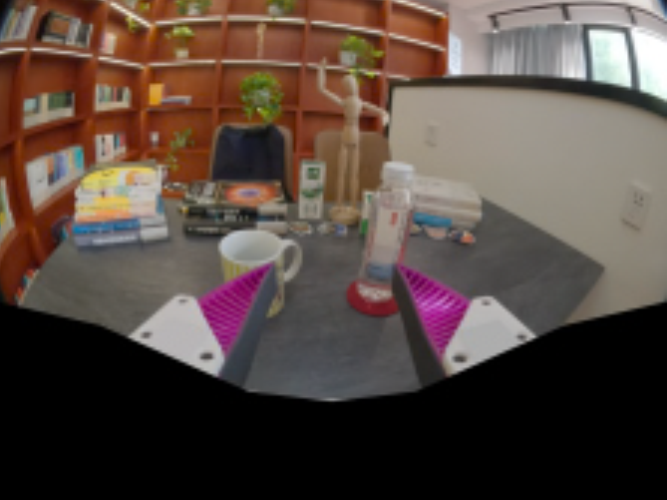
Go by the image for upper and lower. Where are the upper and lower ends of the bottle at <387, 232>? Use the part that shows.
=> <401, 163> and <369, 300>
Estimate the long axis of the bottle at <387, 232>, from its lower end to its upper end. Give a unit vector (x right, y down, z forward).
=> (0.14, -0.86, -0.49)
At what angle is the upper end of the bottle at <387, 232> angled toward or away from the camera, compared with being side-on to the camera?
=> Toward by 25°.
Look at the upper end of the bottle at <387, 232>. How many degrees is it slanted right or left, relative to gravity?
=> Right by 3°.
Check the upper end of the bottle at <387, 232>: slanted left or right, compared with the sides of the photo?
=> Right.
